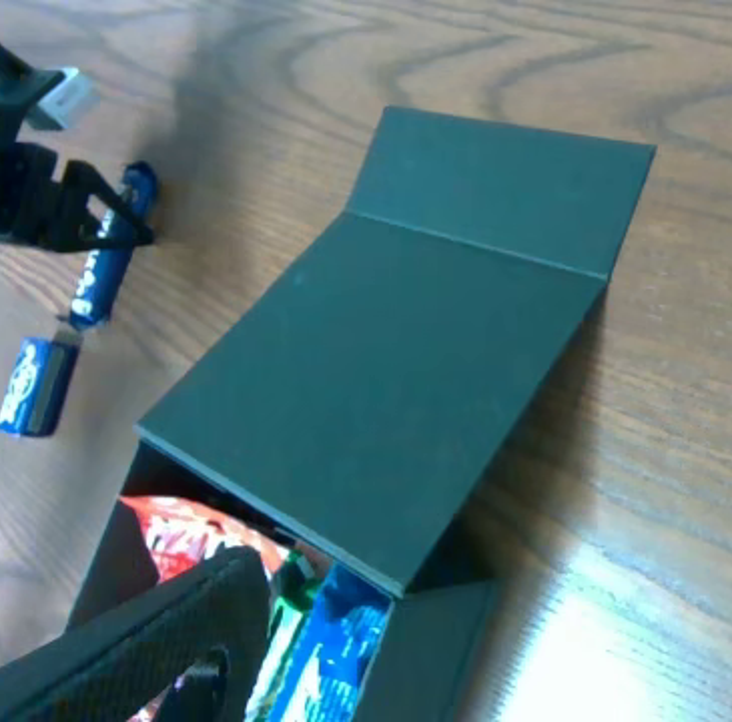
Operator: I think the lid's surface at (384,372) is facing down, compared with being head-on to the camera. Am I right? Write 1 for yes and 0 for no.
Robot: 0
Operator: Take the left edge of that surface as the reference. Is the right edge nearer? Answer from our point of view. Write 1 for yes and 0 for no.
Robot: 1
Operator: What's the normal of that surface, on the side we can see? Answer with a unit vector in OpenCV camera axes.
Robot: x=-0.43, y=-0.59, z=-0.69
